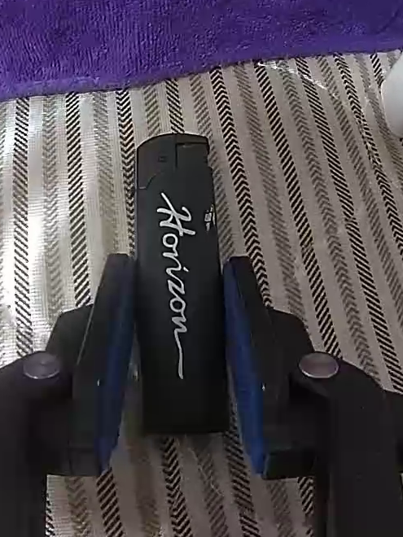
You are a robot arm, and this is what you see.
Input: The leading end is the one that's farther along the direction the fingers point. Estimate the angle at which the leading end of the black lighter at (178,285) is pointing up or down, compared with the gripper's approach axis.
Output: 47 degrees up
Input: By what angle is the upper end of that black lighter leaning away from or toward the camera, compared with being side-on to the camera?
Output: 13 degrees away
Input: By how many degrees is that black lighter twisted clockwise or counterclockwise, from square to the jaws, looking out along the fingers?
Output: 5 degrees counterclockwise
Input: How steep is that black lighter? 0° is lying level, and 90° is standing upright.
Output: 3 degrees
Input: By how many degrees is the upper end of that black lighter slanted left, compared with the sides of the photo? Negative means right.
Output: 4
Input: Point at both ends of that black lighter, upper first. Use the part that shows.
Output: (168,134) and (188,434)
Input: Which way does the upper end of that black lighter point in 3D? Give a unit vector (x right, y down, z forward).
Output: [-0.08, -0.97, 0.23]
